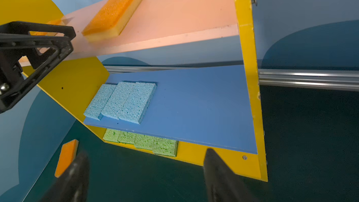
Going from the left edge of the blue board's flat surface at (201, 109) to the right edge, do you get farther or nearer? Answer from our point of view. Nearer
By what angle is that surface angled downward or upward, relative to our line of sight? Upward by 31°
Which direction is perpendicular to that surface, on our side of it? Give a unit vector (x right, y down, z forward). (-0.31, -0.54, -0.78)
